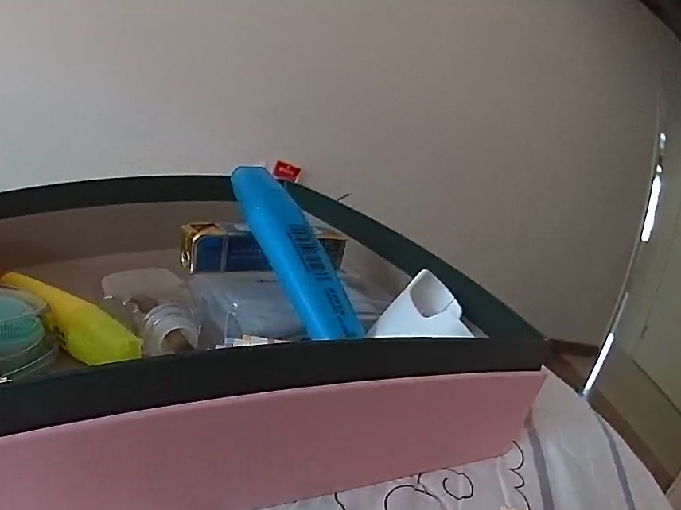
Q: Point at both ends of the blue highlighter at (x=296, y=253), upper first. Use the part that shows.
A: (x=242, y=165) and (x=342, y=346)
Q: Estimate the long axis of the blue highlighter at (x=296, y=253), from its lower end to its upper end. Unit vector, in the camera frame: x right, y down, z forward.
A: (-0.41, -0.80, 0.43)
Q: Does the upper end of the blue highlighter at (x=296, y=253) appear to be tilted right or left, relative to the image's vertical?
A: left
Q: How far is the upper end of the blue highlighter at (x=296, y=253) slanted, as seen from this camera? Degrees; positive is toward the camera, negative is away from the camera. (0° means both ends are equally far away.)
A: -29
